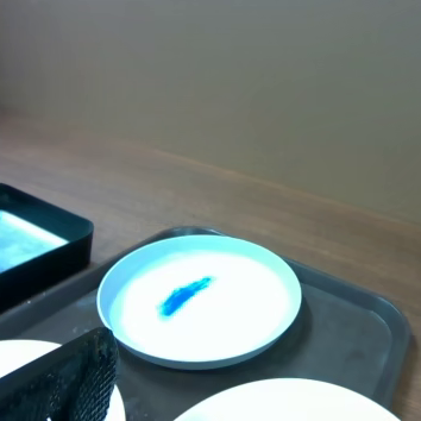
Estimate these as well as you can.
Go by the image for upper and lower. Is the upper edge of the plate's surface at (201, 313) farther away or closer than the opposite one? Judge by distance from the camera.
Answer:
Farther away
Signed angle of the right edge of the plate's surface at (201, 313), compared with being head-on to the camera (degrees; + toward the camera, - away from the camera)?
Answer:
0
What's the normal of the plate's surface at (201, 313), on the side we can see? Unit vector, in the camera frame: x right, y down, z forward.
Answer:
(0.04, -0.88, -0.48)
